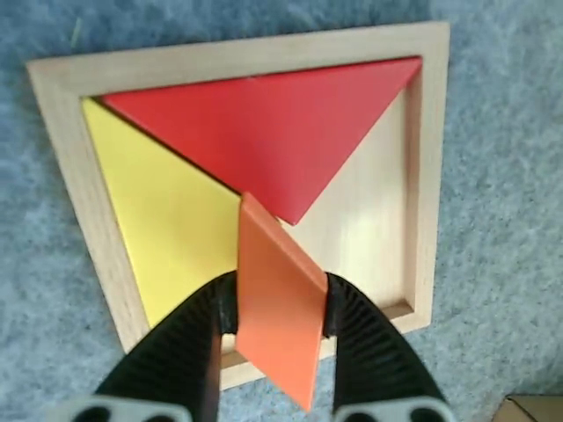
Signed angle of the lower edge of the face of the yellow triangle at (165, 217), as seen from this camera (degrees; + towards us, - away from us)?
-22

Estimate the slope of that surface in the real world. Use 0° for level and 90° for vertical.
1 deg

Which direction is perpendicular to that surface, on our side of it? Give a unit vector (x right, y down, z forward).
(0.30, 0.36, -0.88)

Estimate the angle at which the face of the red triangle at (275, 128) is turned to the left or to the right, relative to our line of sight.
16 deg to the right

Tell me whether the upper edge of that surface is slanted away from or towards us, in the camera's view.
Towards us

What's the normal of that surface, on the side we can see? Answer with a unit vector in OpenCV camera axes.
(0.29, 0.34, -0.90)

